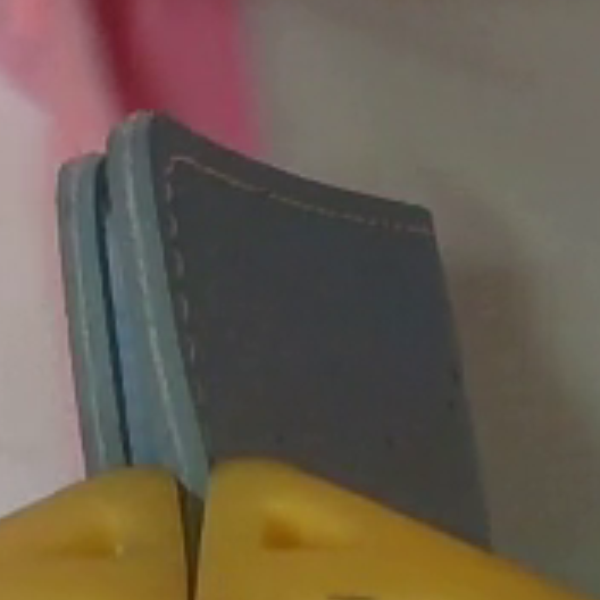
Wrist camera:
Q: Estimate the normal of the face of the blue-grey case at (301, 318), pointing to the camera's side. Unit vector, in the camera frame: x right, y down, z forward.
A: x=0.82, y=-0.33, z=-0.46
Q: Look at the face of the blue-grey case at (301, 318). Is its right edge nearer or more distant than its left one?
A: more distant
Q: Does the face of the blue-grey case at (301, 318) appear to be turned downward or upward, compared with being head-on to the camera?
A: up
